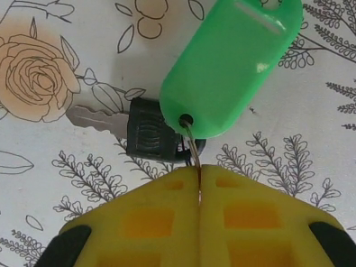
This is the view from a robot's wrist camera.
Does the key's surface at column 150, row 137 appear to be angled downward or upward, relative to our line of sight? down
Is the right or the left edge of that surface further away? left
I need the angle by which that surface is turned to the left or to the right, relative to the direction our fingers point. left by 3 degrees
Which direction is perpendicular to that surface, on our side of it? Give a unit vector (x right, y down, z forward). x=-0.10, y=0.44, z=-0.89
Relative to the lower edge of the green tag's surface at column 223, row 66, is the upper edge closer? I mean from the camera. yes
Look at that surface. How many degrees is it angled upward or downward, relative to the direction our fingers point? up by 14 degrees
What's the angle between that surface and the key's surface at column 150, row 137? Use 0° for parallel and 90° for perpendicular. 2 degrees
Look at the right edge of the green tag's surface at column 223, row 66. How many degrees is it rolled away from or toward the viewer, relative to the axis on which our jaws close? toward by 4 degrees
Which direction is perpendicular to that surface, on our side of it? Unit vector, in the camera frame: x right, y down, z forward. x=-0.11, y=0.42, z=-0.90
